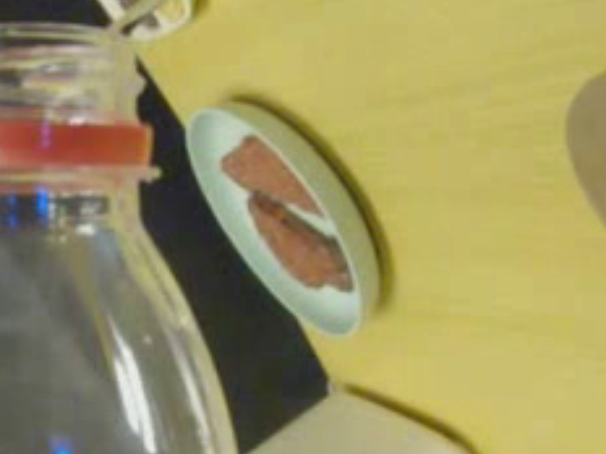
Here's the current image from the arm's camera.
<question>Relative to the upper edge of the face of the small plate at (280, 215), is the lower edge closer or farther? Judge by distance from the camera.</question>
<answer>farther</answer>
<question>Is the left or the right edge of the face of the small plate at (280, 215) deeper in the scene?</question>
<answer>left</answer>
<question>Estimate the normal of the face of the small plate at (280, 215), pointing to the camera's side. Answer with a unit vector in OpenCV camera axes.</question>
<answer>x=-0.74, y=0.48, z=-0.47</answer>
